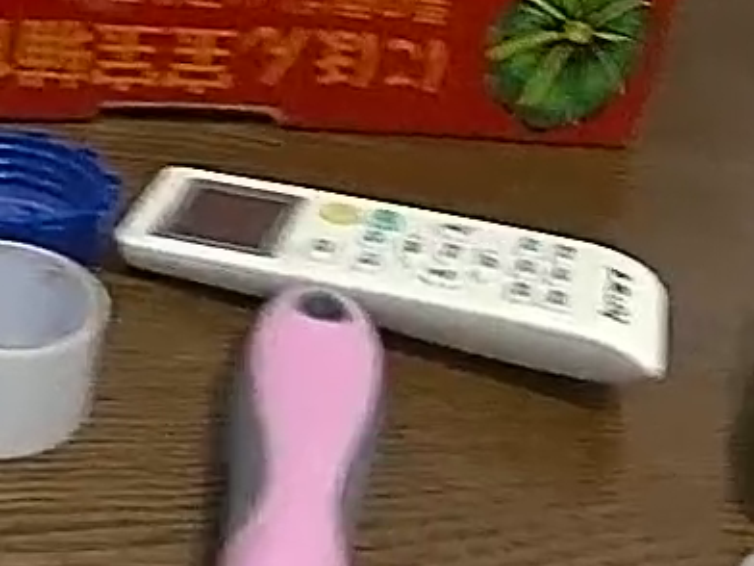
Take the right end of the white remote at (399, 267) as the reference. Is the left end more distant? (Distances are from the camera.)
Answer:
yes
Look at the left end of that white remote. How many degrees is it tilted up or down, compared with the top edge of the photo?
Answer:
15 degrees up
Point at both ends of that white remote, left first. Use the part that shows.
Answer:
(123, 199) and (671, 341)
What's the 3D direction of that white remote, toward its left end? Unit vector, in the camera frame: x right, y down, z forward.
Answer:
[-0.95, -0.24, 0.18]
